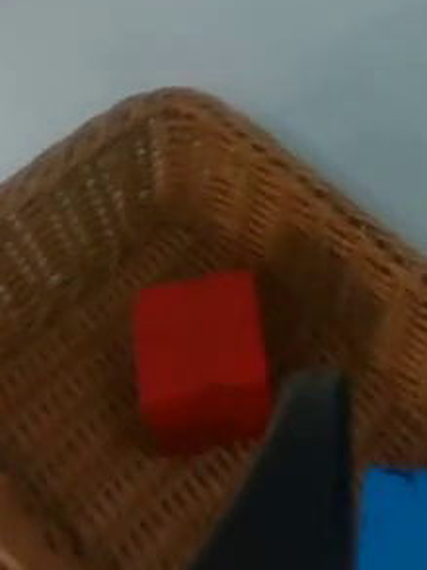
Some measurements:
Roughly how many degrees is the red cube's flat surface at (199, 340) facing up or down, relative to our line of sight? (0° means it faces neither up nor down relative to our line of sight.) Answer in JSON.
{"direction": "up", "degrees": 28}
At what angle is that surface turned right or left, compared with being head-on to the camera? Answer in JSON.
{"direction": "left", "degrees": 9}
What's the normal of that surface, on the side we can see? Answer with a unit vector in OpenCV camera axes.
[-0.13, -0.51, -0.85]
